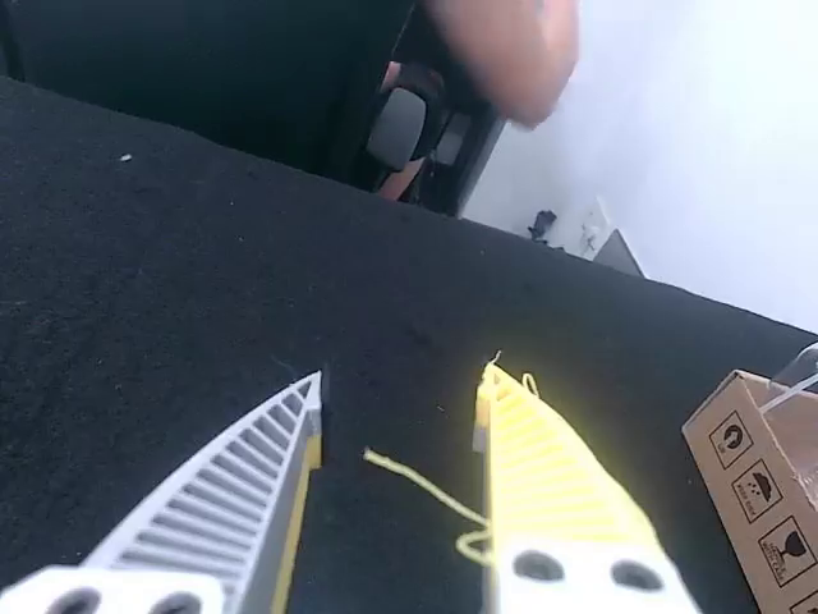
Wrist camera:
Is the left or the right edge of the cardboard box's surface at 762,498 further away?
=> The left edge
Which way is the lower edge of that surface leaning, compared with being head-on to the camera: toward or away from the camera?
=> Toward the camera
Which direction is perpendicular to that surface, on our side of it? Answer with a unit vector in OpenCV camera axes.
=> x=-0.96, y=-0.27, z=-0.10
